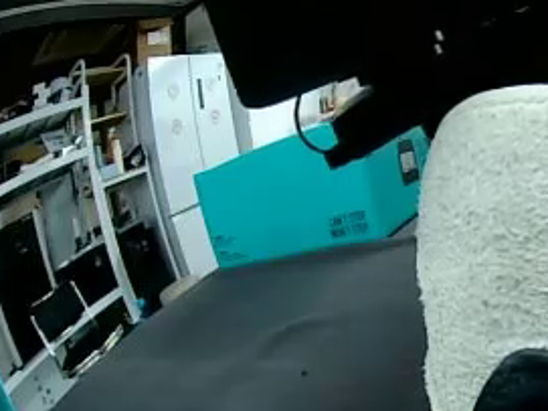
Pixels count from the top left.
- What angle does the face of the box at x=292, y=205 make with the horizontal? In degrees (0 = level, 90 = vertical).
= 89 deg
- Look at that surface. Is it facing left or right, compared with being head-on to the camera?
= Left
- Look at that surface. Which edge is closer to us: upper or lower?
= The upper edge
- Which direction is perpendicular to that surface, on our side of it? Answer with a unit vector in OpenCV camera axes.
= [-0.62, 0.28, -0.73]
